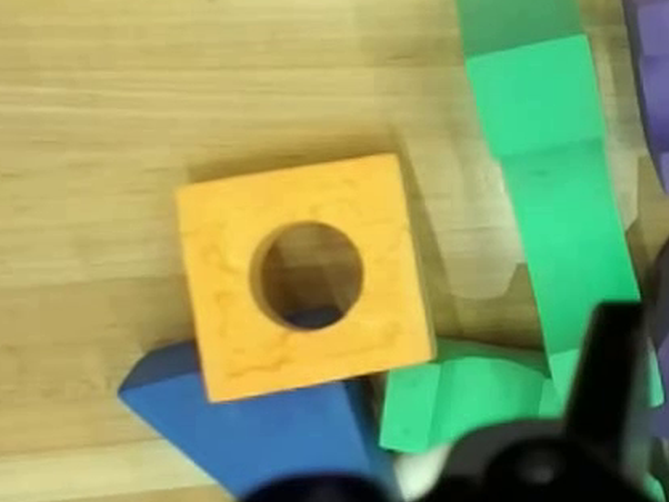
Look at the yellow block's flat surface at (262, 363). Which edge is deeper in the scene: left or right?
the left edge

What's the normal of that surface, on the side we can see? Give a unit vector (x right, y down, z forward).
(-0.18, -0.04, -0.98)

